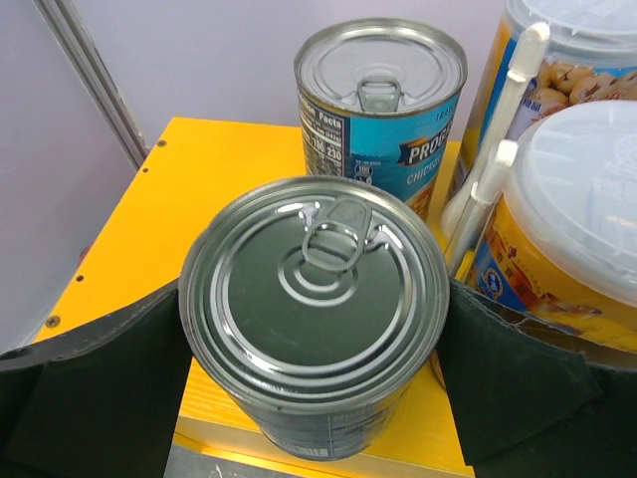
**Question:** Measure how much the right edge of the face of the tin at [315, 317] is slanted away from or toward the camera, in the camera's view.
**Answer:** 3° toward the camera

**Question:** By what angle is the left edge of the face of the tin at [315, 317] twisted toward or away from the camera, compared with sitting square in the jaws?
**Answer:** 2° away from the camera

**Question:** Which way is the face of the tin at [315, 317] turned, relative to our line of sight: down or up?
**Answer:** up

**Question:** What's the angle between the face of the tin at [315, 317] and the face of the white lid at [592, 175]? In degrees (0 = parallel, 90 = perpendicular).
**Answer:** 3°

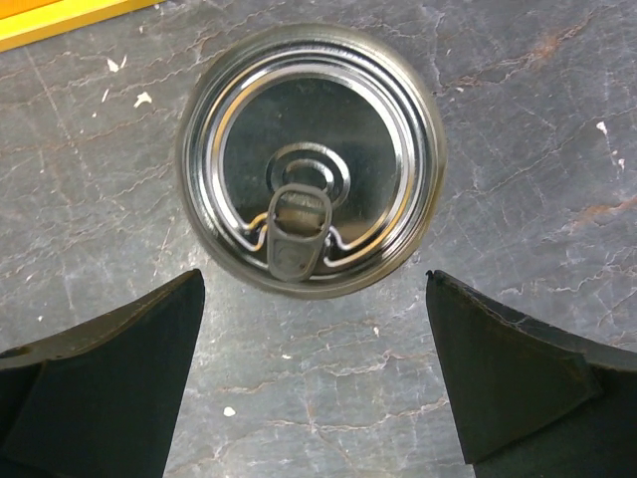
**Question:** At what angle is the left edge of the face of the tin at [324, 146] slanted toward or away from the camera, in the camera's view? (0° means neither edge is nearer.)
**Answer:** 1° away from the camera

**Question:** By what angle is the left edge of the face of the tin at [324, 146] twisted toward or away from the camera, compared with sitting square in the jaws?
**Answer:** 2° away from the camera

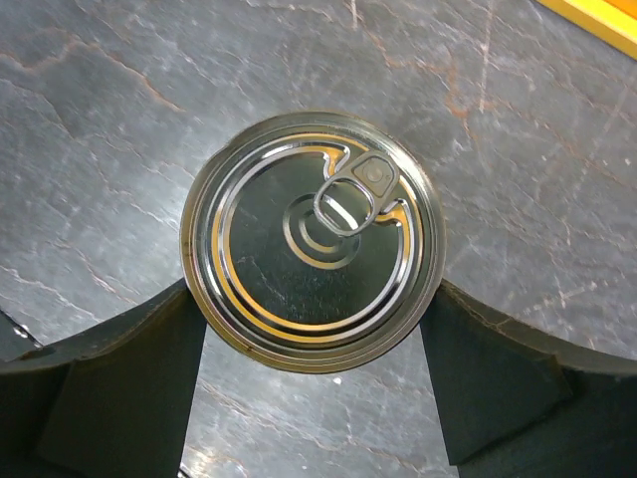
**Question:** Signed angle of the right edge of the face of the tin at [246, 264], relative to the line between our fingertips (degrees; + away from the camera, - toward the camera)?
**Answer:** -1

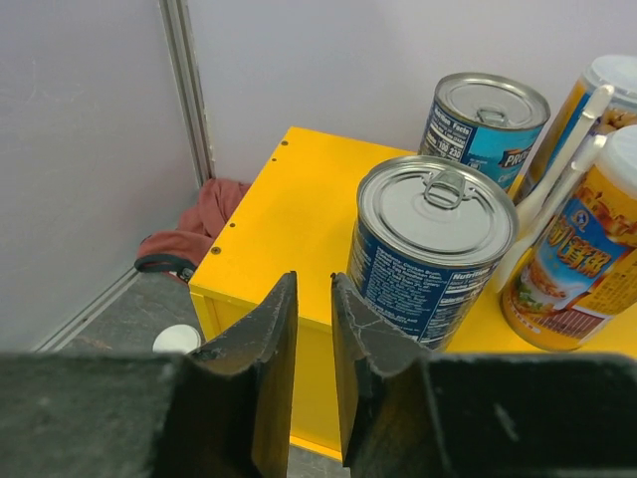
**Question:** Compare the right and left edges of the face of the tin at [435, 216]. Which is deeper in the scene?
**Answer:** the right edge

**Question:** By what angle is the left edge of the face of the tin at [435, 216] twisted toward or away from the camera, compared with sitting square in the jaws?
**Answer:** 5° toward the camera

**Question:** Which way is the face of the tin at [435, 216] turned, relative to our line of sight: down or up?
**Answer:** up

